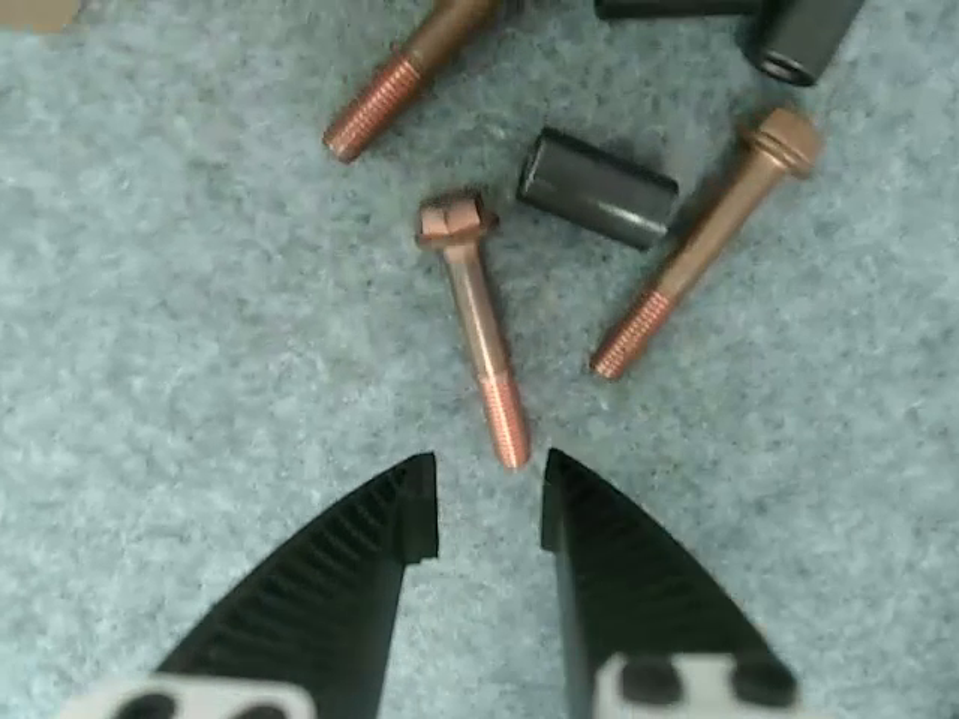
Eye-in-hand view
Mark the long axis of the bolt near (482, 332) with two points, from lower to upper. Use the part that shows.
(520, 468) and (444, 194)
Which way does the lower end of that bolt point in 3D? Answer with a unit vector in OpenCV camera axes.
x=0.25, y=0.87, z=0.43
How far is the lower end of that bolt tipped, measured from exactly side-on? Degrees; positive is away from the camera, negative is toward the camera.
24
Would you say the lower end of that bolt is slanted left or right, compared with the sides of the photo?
right
